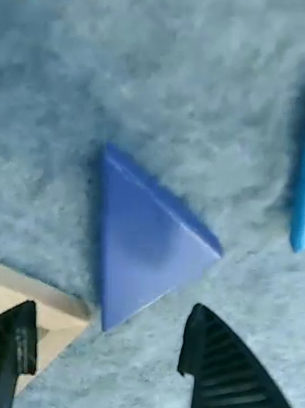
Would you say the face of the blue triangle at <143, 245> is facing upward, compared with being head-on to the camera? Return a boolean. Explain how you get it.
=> Normal (right, down, forward): [0.18, 0.57, -0.80]
Result: False
